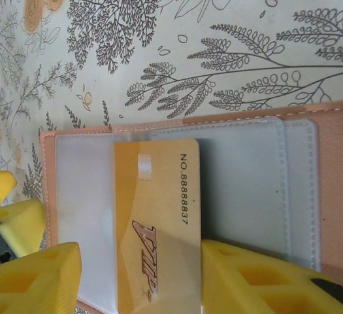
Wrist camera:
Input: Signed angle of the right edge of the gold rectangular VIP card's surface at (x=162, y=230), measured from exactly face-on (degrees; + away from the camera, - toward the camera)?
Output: -42
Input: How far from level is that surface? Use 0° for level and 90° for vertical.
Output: 0 degrees
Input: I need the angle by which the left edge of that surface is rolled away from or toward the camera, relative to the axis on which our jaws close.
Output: 46 degrees away
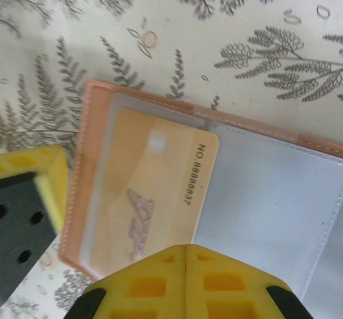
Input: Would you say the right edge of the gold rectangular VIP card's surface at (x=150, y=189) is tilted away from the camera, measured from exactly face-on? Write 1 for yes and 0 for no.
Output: 0
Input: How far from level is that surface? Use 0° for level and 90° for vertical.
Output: 0 degrees
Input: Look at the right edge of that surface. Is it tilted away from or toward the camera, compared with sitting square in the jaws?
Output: toward
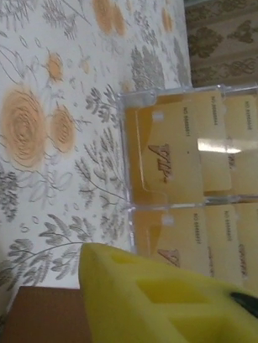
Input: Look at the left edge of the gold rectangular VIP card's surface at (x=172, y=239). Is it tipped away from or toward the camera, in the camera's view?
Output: toward
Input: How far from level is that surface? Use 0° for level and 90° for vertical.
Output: 65 degrees
